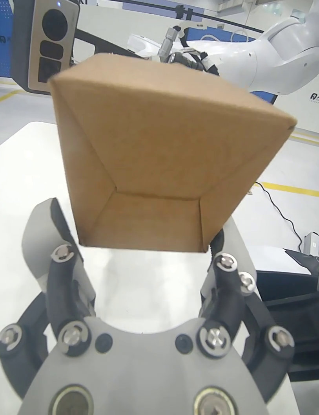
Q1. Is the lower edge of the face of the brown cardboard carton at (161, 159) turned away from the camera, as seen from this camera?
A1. yes

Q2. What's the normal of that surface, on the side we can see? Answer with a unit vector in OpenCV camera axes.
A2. x=0.08, y=0.72, z=-0.69

